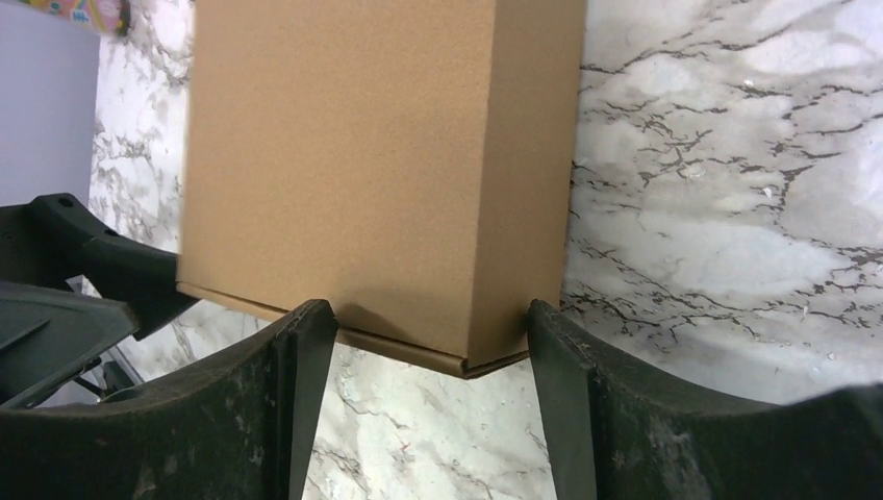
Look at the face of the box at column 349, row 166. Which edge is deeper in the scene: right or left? Left
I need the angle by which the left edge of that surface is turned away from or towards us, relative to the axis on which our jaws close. 33° away
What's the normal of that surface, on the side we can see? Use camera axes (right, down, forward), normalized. x=-0.56, y=-0.03, z=-0.83
